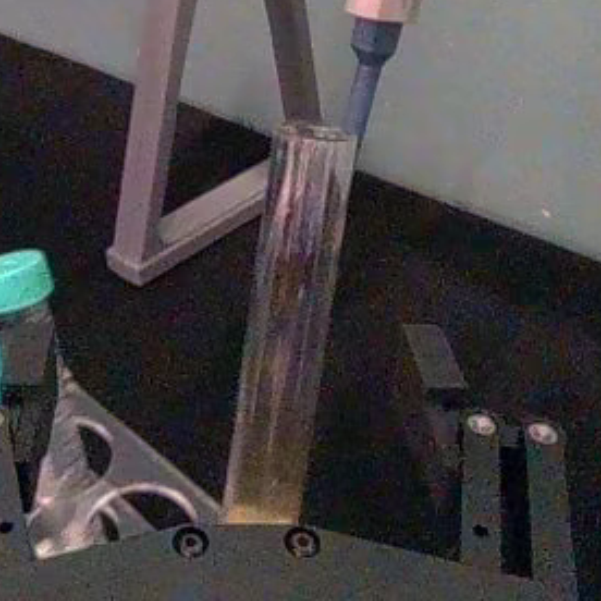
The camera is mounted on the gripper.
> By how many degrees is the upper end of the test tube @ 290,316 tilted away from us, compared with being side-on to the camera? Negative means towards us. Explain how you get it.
Ends: upper 318,124; lower 258,528
Axis, lower to upper (right, down, forward): [0.15, -0.89, -0.42]
Result: -28
